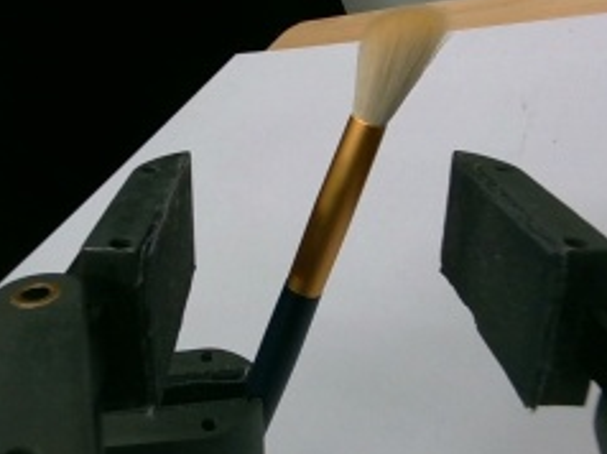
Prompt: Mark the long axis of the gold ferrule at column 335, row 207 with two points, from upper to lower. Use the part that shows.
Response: column 367, row 121 and column 301, row 294

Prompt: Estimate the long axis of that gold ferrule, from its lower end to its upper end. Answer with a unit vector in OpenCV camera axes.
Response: [0.31, -0.85, -0.42]

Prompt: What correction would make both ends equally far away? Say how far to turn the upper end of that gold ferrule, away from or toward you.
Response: turn it 22° away from me

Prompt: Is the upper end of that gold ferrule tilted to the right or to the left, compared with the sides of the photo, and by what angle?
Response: 21° right

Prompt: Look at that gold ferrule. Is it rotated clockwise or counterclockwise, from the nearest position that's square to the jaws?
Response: CW

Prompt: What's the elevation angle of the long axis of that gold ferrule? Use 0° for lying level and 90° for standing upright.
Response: 44°

